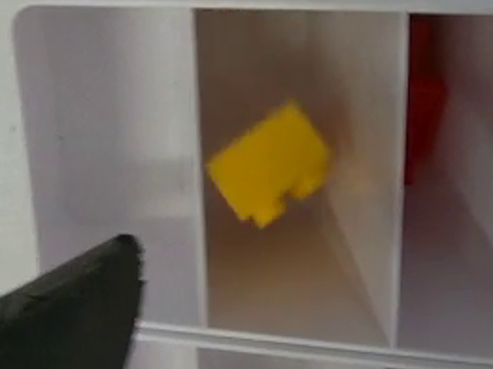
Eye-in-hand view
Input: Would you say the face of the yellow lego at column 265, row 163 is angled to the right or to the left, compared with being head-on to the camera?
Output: right
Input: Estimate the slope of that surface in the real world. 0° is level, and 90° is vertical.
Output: 26°
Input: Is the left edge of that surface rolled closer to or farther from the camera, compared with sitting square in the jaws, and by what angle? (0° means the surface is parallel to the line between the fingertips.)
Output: closer by 18°
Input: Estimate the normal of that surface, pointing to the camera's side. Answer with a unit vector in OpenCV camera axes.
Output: x=0.16, y=-0.13, z=-0.98
